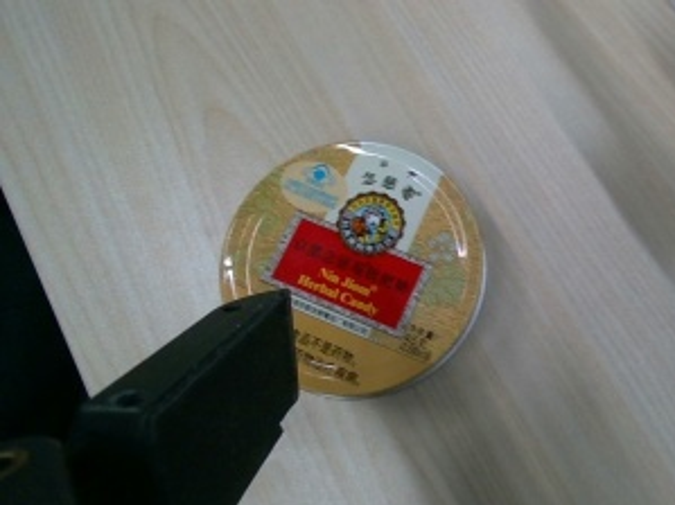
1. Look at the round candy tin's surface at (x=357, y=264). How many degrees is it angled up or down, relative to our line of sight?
15 degrees up
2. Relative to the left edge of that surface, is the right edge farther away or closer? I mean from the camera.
closer
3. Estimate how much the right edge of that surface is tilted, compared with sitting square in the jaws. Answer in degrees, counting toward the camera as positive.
-1
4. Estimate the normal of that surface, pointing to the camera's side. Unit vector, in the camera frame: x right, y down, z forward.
(-0.25, -0.27, -0.93)
